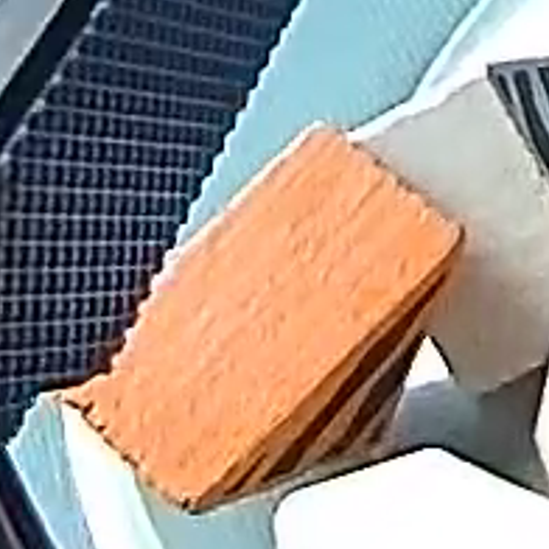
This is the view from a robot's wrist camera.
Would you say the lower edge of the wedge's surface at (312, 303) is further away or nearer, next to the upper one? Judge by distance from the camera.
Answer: nearer
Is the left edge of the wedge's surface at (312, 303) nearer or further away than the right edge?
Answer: further away
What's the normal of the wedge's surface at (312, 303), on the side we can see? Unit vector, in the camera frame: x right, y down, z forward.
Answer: (-0.31, -0.41, -0.86)
